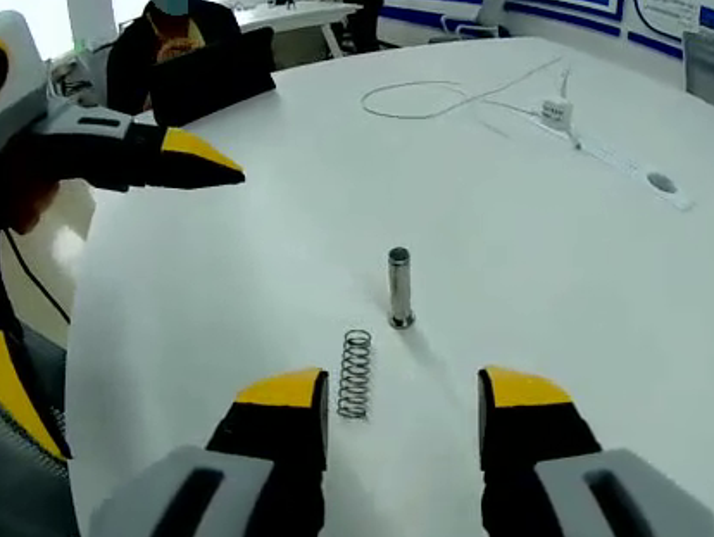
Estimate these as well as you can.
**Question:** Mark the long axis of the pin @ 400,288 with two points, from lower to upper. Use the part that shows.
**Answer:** 402,329 and 398,247

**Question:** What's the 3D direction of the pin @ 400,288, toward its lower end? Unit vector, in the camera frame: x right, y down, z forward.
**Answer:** (0.11, 0.69, 0.72)

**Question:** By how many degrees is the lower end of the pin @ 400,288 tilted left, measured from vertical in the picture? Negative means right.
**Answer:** -3

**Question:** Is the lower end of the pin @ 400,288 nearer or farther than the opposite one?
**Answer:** Farther.

